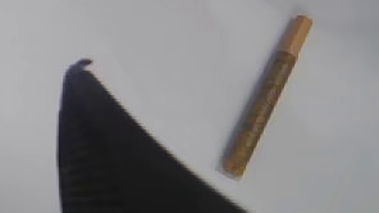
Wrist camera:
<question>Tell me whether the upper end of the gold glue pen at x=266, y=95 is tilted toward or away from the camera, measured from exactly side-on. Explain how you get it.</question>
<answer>Ends: upper x=307, y=15; lower x=226, y=174
Axis, lower to upper (right, down, forward): x=0.47, y=-0.86, z=0.20
Result: away from the camera</answer>
